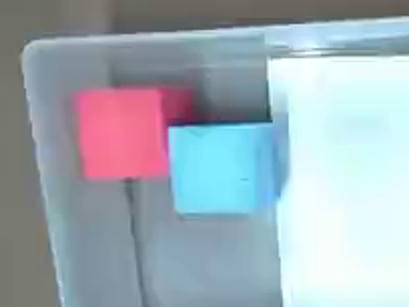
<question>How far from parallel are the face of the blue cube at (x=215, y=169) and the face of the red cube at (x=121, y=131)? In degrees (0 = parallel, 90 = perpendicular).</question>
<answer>1°</answer>
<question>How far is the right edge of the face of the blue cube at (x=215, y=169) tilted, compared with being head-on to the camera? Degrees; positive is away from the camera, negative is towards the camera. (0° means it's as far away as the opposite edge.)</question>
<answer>-15</answer>
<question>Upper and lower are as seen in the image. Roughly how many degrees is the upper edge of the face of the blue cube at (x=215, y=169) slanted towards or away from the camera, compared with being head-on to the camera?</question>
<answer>5° towards the camera</answer>
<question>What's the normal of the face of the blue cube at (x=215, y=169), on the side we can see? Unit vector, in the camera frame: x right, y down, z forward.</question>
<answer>(-0.28, 0.07, -0.96)</answer>
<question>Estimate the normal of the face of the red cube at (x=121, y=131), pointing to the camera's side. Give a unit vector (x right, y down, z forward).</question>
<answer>(-0.29, 0.08, -0.95)</answer>
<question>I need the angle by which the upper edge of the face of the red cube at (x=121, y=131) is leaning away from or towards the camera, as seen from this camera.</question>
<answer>4° towards the camera</answer>
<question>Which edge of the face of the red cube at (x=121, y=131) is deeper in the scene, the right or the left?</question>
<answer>The left edge</answer>
